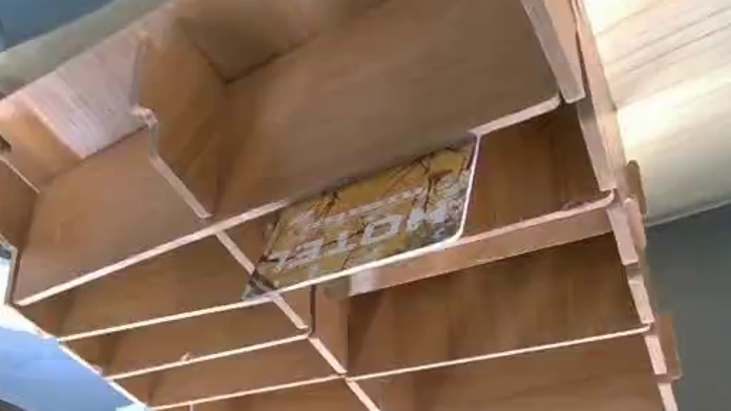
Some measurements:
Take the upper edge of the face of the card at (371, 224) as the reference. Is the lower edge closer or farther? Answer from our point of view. Closer
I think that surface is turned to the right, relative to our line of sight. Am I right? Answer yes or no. No
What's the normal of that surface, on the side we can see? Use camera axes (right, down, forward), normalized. (-0.46, -0.78, -0.42)
